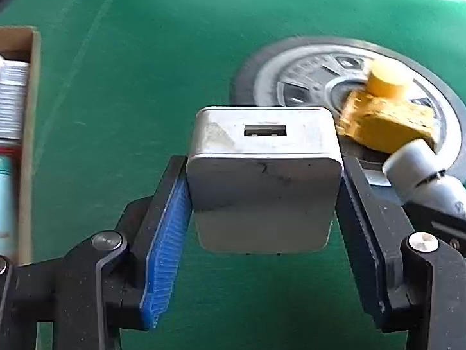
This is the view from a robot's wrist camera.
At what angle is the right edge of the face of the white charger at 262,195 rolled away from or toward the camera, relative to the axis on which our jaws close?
0 degrees
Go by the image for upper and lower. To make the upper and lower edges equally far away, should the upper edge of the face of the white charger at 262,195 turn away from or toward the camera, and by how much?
turn it 43 degrees away from the camera
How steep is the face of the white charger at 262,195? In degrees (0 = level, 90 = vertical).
81 degrees
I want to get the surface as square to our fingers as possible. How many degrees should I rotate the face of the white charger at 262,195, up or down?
turn it 10 degrees up
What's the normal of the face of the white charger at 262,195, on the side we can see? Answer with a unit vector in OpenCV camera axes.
(-0.06, 0.64, -0.76)
